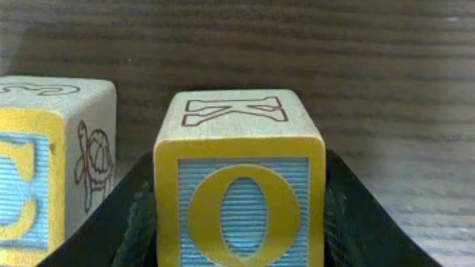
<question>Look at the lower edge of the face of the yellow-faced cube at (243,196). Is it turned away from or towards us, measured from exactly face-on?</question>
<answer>away from us</answer>
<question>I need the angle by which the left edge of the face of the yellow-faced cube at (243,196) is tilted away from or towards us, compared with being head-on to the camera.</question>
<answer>4 degrees towards us</answer>
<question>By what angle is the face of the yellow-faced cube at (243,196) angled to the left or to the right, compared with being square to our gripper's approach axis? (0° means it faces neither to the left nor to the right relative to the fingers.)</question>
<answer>2 degrees to the right</answer>
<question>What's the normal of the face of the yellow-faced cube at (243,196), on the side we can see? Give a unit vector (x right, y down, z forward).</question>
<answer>[0.05, 0.33, -0.94]</answer>
